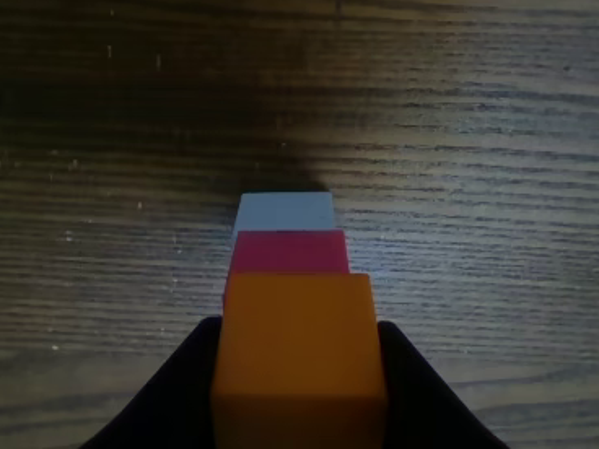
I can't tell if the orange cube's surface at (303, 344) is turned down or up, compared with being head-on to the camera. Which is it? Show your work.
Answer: Normal (right, down, forward): (0.00, -0.70, -0.72)
Result: up
